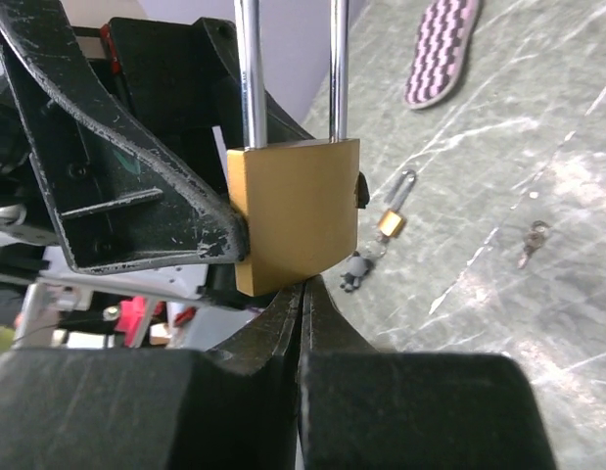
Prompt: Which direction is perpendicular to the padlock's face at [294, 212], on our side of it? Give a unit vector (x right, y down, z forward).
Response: (0.65, 0.15, -0.74)

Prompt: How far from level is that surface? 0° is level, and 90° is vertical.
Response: 78 degrees

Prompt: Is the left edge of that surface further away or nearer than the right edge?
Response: nearer

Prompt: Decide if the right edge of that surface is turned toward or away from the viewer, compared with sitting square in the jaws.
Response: away from the viewer

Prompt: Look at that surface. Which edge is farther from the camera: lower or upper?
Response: the lower edge

